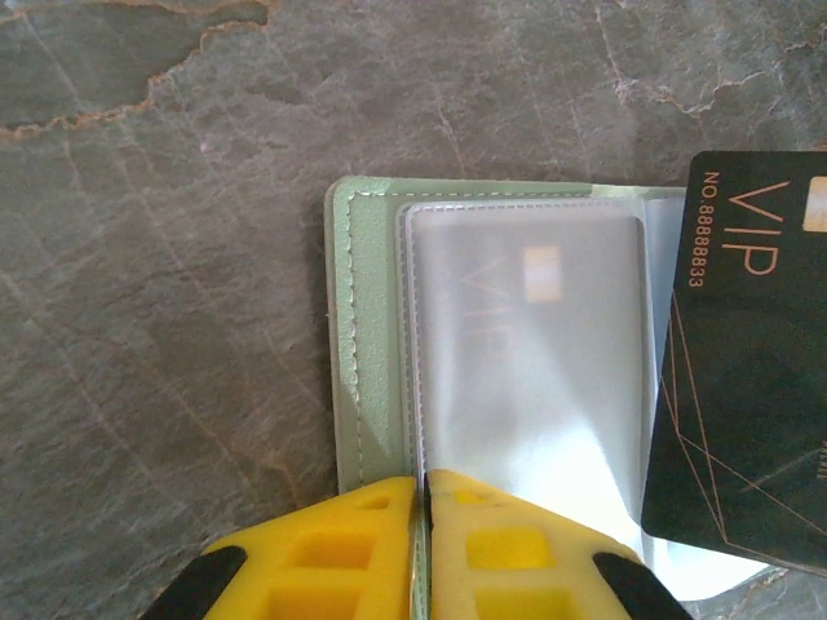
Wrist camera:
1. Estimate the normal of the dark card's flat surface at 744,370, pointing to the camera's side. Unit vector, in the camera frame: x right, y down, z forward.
(-0.49, -0.03, -0.87)
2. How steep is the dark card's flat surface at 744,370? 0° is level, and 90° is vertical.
53°
